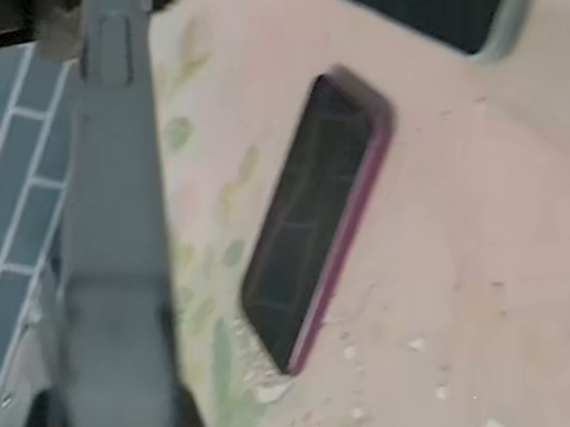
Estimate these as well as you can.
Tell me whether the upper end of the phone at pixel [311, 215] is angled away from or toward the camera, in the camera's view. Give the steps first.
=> Ends: upper [358, 76]; lower [262, 362]
Axis, lower to upper (right, down, forward): [0.34, -0.88, -0.33]
Result: Toward
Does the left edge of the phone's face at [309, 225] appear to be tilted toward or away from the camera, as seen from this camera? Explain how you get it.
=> Normal (right, down, forward): [-0.83, -0.11, -0.55]
Result: Away
